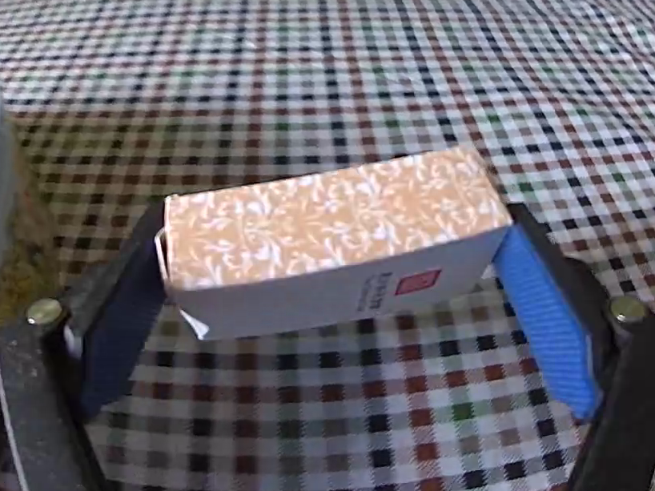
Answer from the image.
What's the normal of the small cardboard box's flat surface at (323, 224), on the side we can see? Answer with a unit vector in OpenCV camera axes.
(0.02, -0.46, -0.89)
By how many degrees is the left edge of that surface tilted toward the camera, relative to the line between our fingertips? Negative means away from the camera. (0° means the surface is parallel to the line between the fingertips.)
1
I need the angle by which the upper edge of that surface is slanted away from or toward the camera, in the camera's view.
Away by 30°
